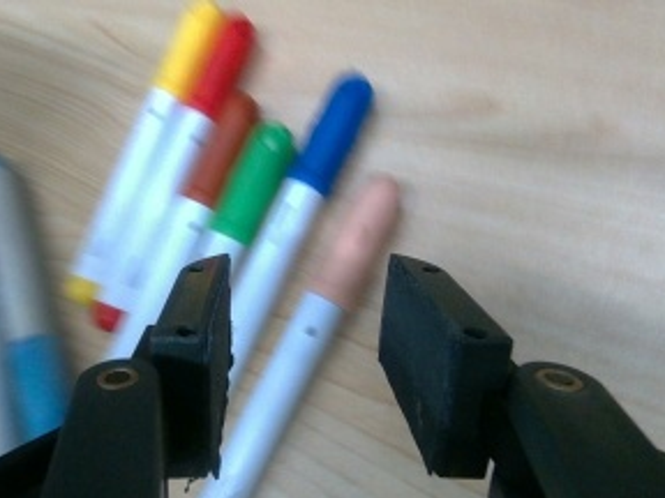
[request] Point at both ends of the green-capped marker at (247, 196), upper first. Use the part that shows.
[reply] (281, 125) and (214, 264)
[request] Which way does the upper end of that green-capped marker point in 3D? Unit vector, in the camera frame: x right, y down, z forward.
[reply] [0.39, -0.89, 0.23]
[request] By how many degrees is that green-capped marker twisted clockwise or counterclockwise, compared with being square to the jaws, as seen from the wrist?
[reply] 27 deg clockwise
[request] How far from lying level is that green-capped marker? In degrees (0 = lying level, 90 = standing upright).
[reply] 0 deg
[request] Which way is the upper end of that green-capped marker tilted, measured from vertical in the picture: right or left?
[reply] right
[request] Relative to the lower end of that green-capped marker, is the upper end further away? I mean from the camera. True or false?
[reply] true
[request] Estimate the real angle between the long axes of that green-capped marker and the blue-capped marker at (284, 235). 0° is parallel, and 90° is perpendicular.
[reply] 4 deg
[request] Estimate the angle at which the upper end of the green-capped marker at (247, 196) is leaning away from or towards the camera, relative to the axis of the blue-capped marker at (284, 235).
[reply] 4 deg away from the camera
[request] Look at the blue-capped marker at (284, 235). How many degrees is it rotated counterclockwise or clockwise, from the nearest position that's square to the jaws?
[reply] 26 deg clockwise
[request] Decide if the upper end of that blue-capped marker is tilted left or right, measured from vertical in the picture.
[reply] right
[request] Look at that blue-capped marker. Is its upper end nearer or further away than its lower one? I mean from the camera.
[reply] further away
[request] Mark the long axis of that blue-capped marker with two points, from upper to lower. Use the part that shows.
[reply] (358, 74) and (215, 386)
